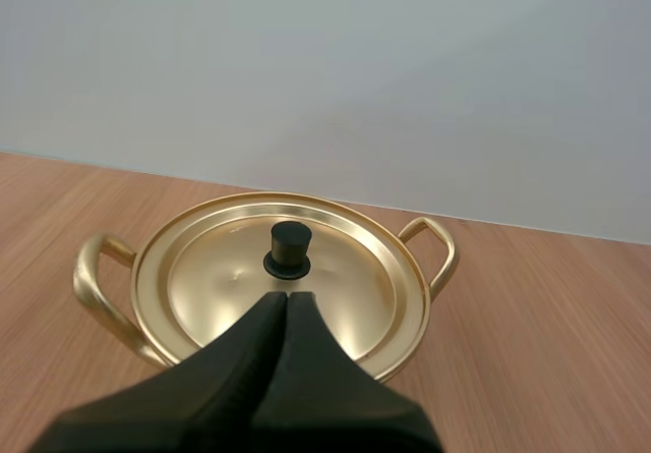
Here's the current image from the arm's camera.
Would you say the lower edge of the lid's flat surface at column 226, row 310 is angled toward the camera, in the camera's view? Yes
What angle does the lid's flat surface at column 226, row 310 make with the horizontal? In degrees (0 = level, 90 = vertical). 2°
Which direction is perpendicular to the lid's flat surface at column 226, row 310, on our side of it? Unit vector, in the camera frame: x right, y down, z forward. x=0.18, y=-0.82, z=-0.54
